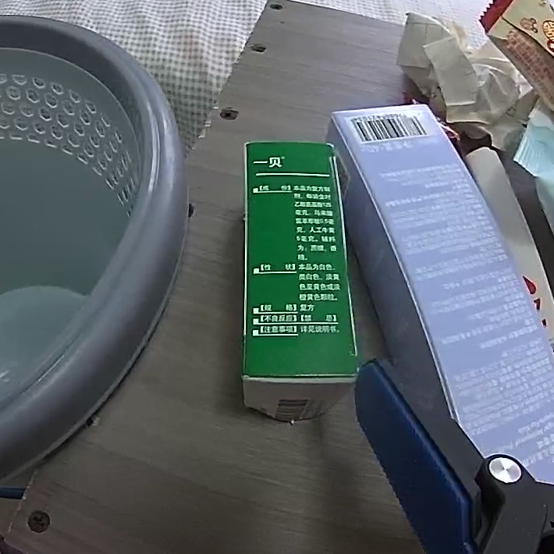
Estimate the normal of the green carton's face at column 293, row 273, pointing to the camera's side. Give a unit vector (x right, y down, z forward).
(0.10, -0.49, -0.87)

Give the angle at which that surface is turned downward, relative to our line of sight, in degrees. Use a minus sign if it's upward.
-30

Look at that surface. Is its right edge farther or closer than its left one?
farther

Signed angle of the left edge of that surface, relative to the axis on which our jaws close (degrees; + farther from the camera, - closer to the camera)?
7

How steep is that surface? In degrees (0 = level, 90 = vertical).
1°

